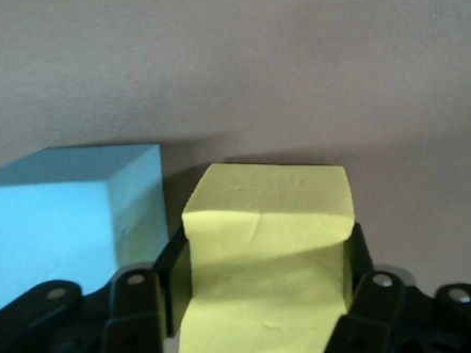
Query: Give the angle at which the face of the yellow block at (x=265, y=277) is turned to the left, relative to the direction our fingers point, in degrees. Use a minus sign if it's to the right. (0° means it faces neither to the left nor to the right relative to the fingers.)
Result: 0
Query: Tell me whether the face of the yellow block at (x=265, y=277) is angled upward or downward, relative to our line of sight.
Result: Down.
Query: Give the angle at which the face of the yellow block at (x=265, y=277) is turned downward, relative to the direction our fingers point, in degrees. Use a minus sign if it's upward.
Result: 2
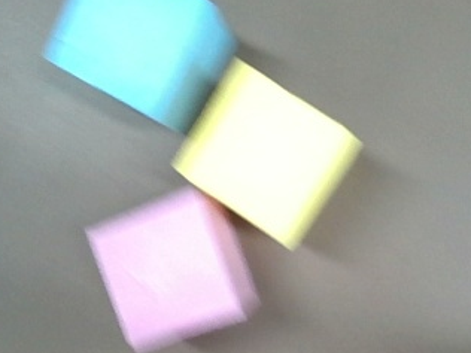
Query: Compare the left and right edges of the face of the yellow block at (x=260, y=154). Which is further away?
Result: Left.
